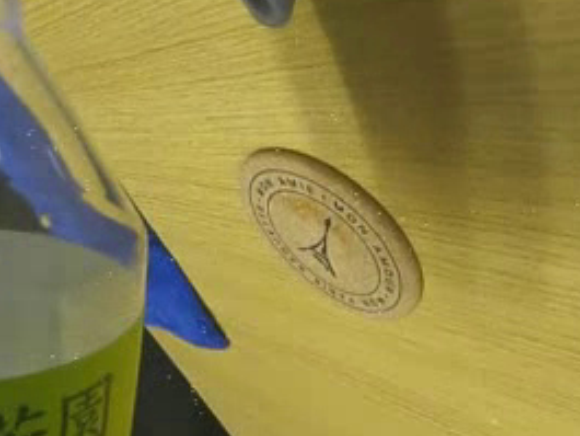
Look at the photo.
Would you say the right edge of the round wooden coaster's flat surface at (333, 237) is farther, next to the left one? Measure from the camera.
No

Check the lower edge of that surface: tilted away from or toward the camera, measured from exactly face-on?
Away

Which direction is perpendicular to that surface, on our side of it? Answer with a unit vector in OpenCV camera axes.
(-0.62, 0.65, -0.45)

